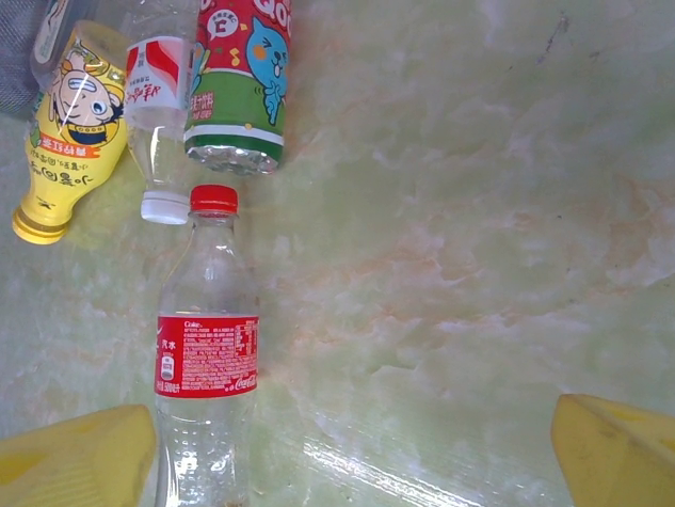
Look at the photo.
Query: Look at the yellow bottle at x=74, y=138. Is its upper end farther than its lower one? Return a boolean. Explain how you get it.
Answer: Ends: upper x=110, y=29; lower x=39, y=244
Axis, lower to upper (right, down, forward): x=0.58, y=-0.63, z=-0.52
Result: False
